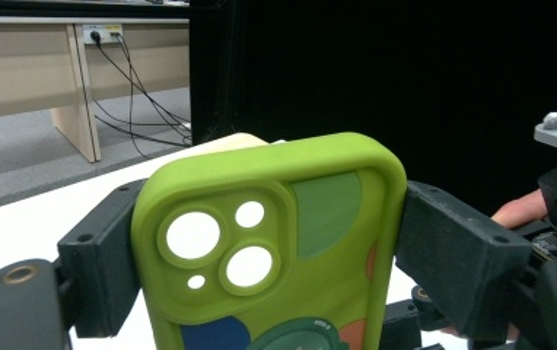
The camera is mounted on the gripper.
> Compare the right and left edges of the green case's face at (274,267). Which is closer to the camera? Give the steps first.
Normal (right, down, forward): x=0.29, y=0.33, z=-0.90
Result: left
